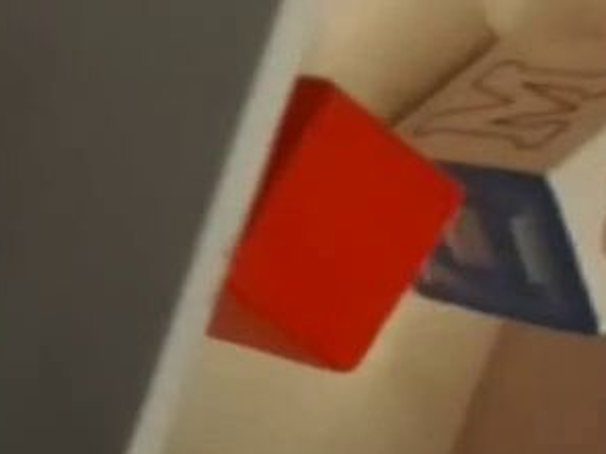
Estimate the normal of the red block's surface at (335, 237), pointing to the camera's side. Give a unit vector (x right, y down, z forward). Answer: x=0.68, y=0.21, z=-0.71
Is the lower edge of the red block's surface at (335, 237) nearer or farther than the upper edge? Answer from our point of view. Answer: Farther
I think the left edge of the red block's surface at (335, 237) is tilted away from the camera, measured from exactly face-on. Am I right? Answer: No
